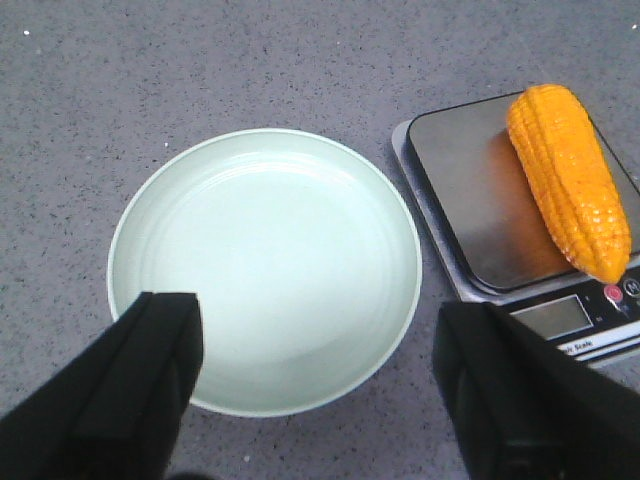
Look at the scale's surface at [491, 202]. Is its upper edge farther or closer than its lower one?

Farther.

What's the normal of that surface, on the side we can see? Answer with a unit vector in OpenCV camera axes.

(0.03, -0.42, -0.91)

